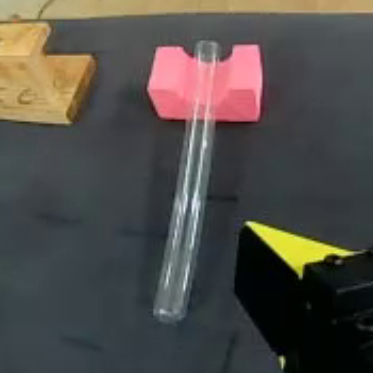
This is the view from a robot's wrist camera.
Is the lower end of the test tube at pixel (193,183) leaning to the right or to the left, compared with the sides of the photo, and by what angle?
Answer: left by 8°
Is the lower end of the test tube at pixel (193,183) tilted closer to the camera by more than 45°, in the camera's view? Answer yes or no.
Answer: no
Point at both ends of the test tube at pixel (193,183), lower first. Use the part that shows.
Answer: (168,323) and (210,41)
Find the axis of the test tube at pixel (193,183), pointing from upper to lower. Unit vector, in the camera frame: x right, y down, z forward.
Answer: [-0.14, 0.94, -0.32]
